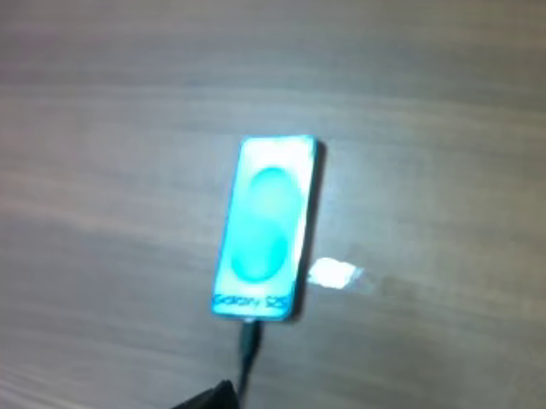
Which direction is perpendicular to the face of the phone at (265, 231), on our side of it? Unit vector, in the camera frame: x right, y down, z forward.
[-0.56, -0.27, -0.79]
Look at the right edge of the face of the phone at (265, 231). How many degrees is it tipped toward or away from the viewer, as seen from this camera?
Toward the viewer by 36°
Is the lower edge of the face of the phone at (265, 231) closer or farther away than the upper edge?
Closer
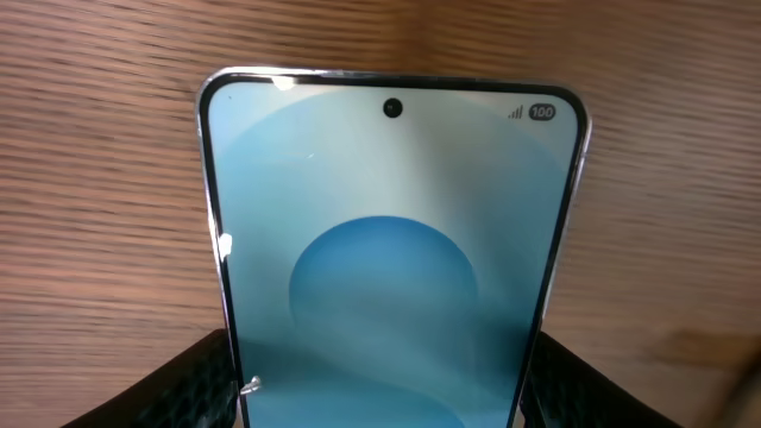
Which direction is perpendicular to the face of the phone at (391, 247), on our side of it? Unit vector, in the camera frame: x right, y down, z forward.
[0.01, 0.35, -0.94]
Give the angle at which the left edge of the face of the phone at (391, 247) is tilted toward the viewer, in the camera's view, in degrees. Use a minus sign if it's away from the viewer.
2
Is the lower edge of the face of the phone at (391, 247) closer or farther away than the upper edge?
Farther away
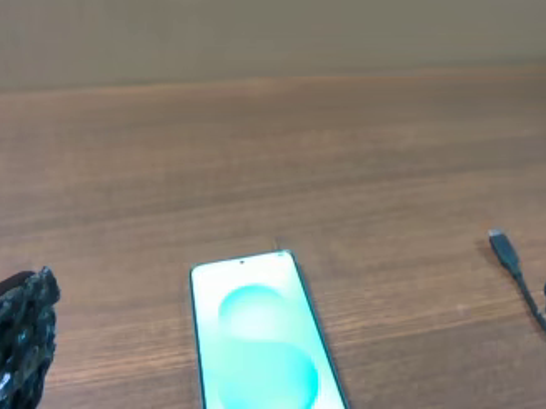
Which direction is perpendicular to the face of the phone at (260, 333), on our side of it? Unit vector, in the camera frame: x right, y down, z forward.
[-0.04, -0.79, -0.62]
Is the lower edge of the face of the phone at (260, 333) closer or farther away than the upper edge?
Closer
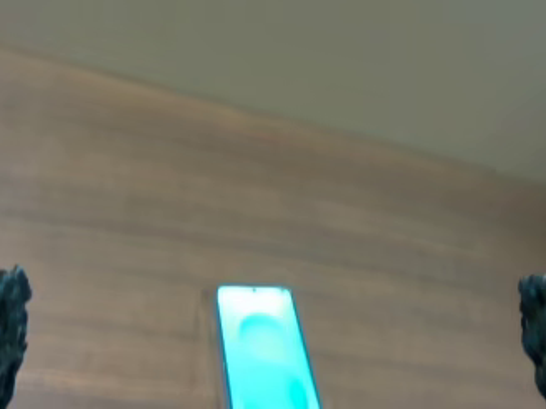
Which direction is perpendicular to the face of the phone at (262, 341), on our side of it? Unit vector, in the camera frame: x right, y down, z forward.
[0.31, -0.67, -0.67]
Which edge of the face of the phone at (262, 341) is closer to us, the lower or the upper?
The lower edge
